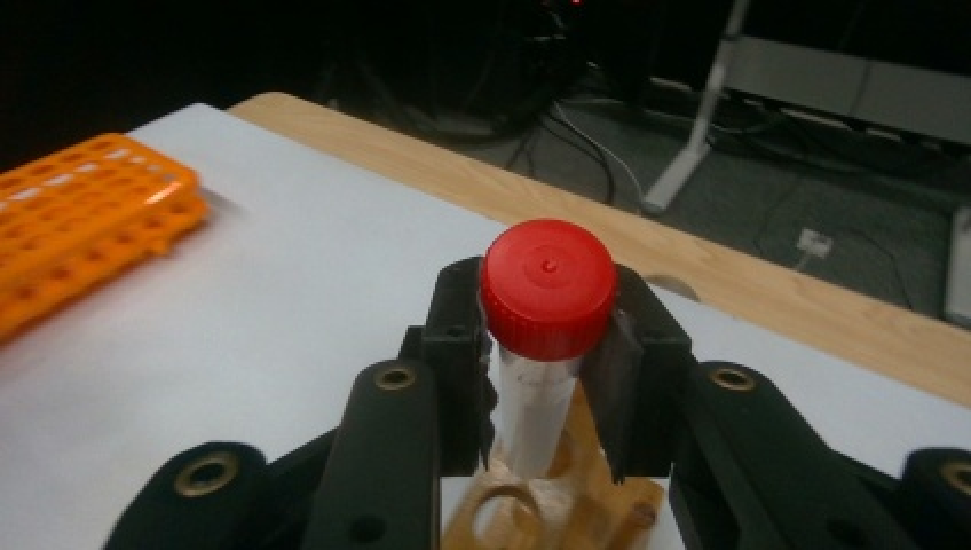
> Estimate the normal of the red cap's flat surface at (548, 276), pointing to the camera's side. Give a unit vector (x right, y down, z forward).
(-0.06, -0.50, -0.86)
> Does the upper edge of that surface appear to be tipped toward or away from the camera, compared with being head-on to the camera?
away from the camera
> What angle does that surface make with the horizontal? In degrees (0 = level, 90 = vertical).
16°
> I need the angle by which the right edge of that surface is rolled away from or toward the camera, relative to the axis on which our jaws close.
4° toward the camera
